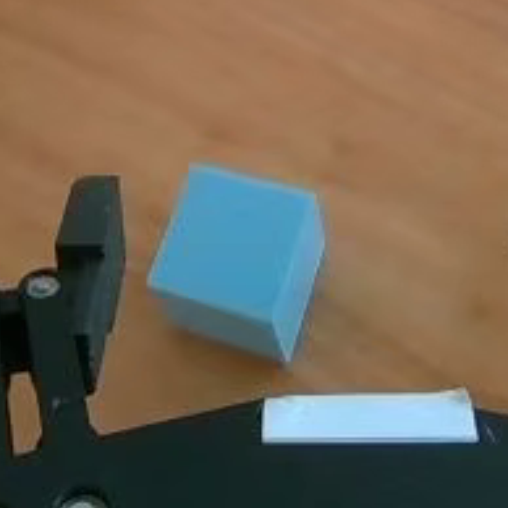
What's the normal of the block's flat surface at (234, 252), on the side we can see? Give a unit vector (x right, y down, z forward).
[-0.15, -0.33, -0.93]

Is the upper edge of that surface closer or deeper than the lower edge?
deeper

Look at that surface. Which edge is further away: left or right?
left

